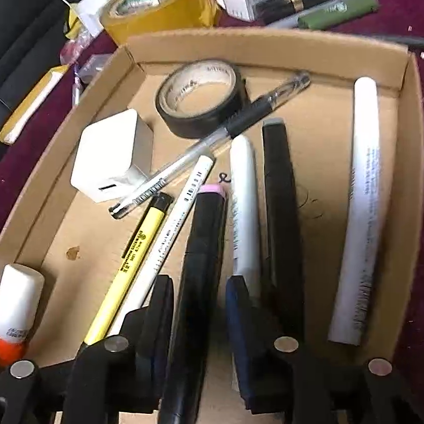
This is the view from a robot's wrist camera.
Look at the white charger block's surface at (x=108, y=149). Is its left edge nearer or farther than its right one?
Farther.
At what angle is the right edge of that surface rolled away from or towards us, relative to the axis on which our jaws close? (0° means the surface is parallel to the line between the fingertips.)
Towards by 21 deg.
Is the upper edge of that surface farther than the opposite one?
Yes.
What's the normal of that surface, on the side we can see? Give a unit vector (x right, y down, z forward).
[-0.31, -0.36, -0.88]
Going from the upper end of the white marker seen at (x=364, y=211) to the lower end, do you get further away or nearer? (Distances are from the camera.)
Nearer.
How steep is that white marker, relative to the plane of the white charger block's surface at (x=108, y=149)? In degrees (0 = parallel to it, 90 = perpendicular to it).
2 deg.
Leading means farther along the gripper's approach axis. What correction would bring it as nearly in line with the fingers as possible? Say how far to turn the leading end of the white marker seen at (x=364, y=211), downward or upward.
Turn it down by 55 deg.
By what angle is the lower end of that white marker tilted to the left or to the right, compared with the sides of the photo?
Left by 5 deg.
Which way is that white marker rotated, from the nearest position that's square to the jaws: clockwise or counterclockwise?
CW.
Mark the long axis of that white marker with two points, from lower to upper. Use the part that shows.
(x=343, y=343) and (x=364, y=77)
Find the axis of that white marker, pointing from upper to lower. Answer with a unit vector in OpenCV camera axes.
[-0.27, 0.91, -0.32]
